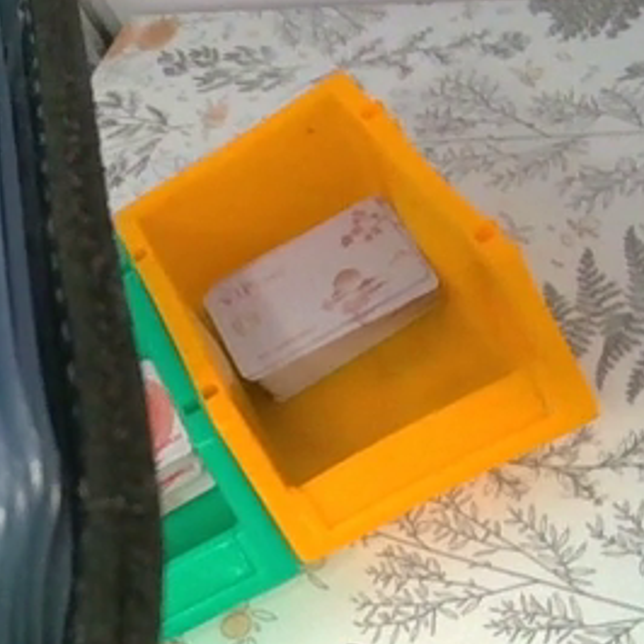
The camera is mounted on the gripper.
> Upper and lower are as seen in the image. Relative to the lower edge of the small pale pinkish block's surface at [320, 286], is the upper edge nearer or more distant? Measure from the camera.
More distant.
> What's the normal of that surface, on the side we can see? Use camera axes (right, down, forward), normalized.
x=-0.30, y=-0.53, z=-0.79
